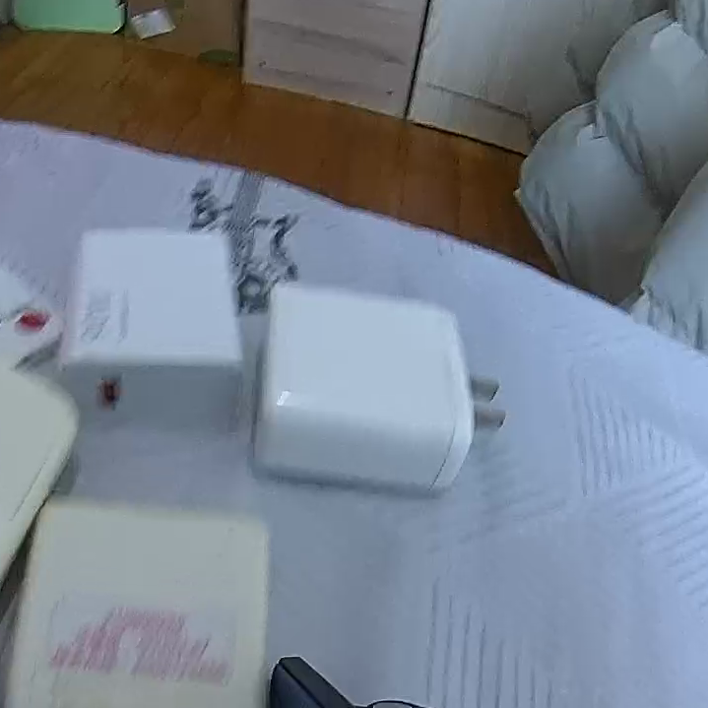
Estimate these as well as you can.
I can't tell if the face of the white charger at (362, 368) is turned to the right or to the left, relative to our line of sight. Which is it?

Right

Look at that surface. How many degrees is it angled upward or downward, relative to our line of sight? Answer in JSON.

{"direction": "up", "degrees": 43}

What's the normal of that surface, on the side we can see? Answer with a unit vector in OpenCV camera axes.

[0.22, -0.68, -0.70]

